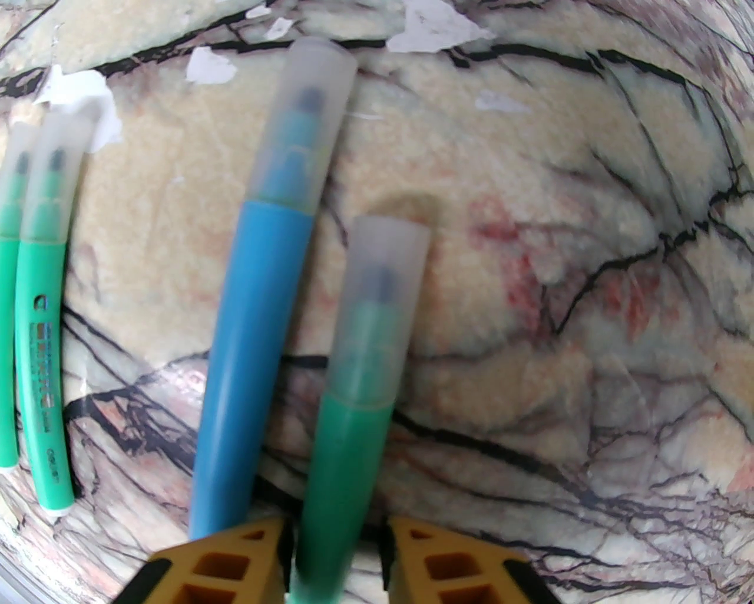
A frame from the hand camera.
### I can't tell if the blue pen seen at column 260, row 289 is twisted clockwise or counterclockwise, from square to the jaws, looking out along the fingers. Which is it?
Clockwise

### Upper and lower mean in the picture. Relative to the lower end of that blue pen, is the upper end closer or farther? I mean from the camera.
Closer

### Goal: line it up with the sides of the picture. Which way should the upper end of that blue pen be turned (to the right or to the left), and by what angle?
Turn it 13 deg to the left

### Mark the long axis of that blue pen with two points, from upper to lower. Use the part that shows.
column 329, row 41 and column 217, row 544

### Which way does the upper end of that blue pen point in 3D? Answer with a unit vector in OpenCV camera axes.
(0.25, -0.97, -0.08)

